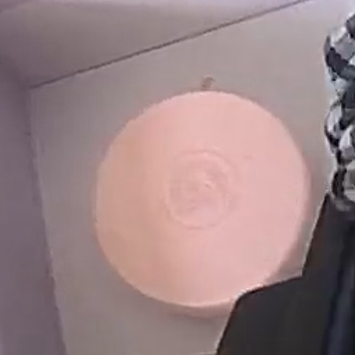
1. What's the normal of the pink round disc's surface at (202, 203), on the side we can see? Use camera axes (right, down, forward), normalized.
(-0.27, -0.30, -0.91)
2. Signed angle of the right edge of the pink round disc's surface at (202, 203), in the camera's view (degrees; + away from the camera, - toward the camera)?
-15
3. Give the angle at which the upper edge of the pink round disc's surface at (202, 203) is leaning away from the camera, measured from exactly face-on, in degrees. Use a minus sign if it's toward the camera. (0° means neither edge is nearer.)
16
